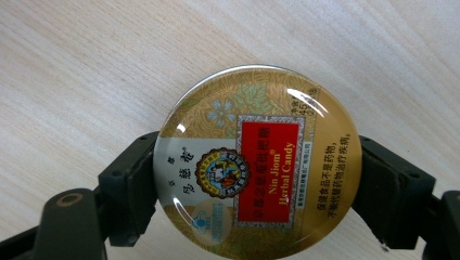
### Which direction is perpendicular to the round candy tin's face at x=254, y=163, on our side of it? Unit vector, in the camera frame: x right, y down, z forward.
(-0.01, 0.21, -0.98)

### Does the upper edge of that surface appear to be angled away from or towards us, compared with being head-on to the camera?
Towards

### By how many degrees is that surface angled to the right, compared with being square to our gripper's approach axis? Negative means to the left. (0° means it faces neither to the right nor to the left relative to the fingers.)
-1

